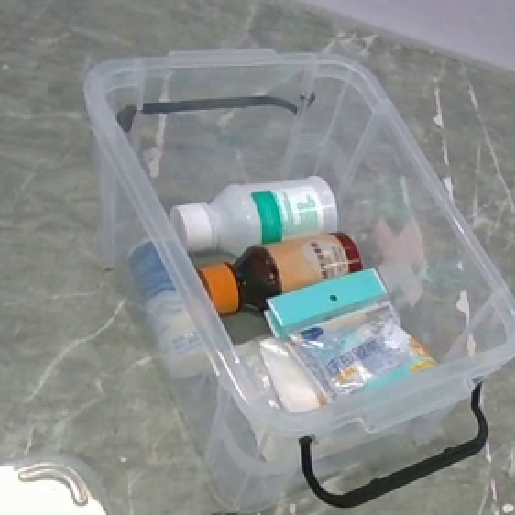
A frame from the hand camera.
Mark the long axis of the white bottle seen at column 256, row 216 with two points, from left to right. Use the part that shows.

column 175, row 235 and column 335, row 198

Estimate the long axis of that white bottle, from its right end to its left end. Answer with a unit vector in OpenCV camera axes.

(-0.94, 0.26, -0.23)

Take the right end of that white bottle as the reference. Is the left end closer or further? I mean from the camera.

closer

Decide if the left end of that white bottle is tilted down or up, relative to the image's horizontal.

down

